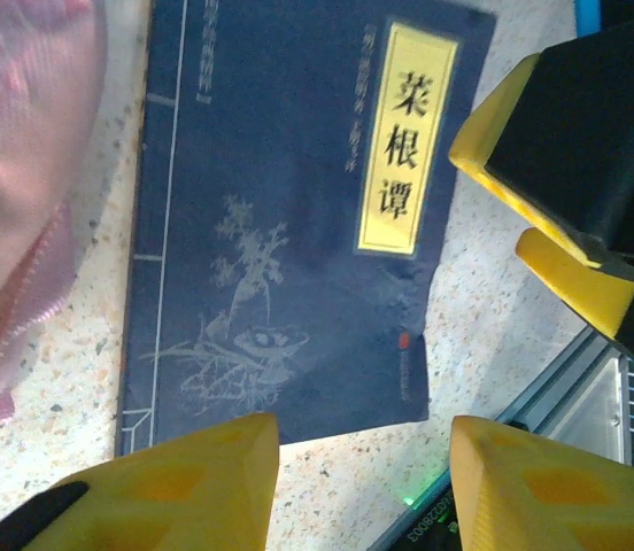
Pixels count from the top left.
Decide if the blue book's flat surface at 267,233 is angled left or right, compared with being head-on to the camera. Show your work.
Normal (right, down, forward): x=0.50, y=0.12, z=-0.86
Result: Right
